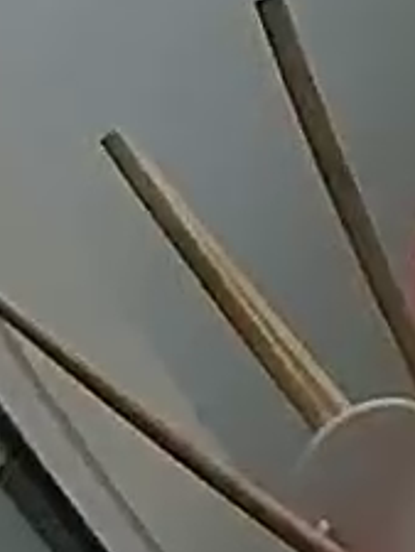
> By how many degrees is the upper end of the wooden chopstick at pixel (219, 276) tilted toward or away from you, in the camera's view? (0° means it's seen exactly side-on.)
4 degrees away
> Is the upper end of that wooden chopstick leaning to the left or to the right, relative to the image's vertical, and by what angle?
38 degrees left
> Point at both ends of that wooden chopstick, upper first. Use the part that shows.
(109, 131) and (335, 418)
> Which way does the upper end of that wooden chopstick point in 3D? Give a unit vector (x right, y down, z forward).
[-0.66, -0.75, 0.07]
